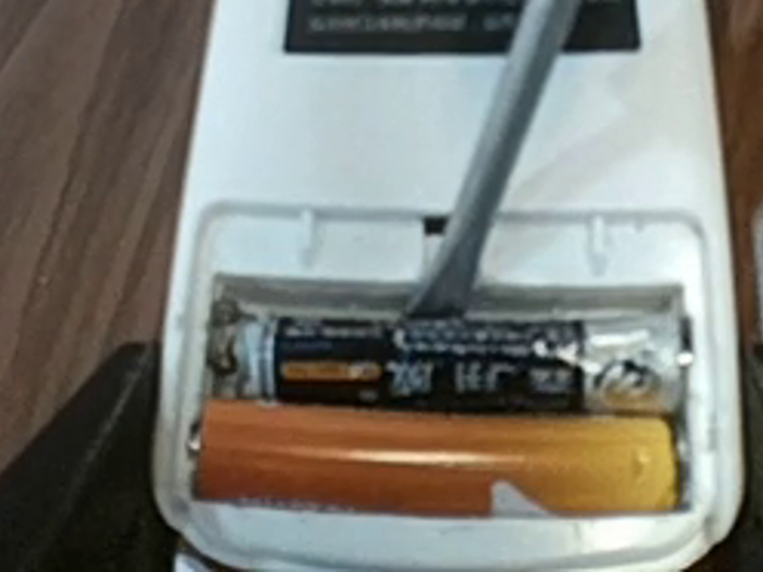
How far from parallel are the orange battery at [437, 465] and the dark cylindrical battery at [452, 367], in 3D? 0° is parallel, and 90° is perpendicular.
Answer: 3 degrees.
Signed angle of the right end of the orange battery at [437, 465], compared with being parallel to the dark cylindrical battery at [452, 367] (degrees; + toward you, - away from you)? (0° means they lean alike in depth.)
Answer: -3
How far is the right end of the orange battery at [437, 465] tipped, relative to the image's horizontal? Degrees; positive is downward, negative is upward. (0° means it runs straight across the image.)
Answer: 2
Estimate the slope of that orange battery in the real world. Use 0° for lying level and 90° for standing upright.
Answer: 26 degrees.
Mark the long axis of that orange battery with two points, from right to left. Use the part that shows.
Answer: [678, 465] and [197, 446]
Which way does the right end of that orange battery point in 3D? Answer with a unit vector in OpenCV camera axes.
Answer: (1.00, 0.06, -0.01)
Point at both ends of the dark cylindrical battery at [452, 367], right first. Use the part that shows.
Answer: [687, 369] and [218, 349]
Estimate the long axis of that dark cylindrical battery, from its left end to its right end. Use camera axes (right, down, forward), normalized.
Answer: (1.00, 0.06, -0.07)
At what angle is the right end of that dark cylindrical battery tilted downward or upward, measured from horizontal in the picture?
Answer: 2 degrees down.
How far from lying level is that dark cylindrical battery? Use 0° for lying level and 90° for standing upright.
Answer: 23 degrees.
